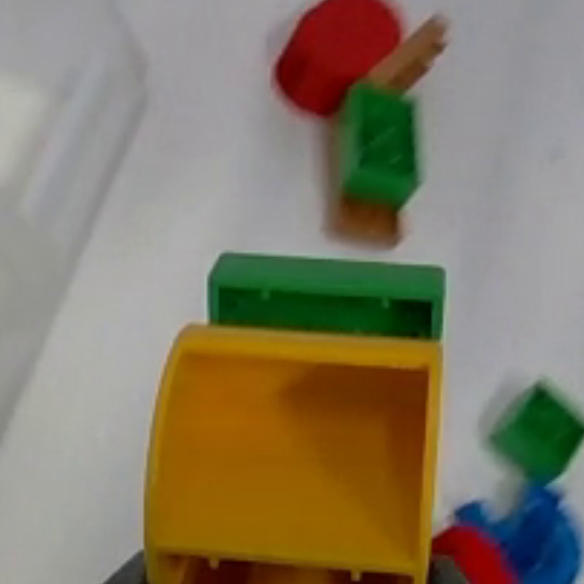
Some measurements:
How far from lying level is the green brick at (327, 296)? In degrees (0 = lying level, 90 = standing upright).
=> 25°
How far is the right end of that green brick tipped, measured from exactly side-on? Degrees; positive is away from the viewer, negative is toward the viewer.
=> -4
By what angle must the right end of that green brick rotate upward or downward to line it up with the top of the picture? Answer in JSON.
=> {"turn": "up", "degrees": 5}
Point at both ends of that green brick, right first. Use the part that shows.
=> (444, 307) and (210, 285)
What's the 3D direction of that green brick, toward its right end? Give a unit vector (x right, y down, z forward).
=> (0.99, 0.09, -0.11)
